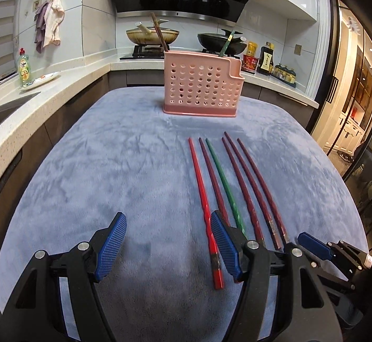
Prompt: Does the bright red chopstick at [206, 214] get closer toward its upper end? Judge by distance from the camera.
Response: no

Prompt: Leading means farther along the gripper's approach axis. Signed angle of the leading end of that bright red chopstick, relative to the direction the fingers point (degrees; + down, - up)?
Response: -30

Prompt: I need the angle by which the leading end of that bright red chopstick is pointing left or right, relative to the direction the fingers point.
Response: left by 2°

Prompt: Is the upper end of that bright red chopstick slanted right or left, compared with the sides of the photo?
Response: left

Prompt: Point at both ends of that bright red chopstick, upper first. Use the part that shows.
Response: [189, 137] and [218, 289]

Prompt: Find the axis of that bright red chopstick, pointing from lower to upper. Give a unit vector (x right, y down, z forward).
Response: (-0.12, -0.71, 0.69)

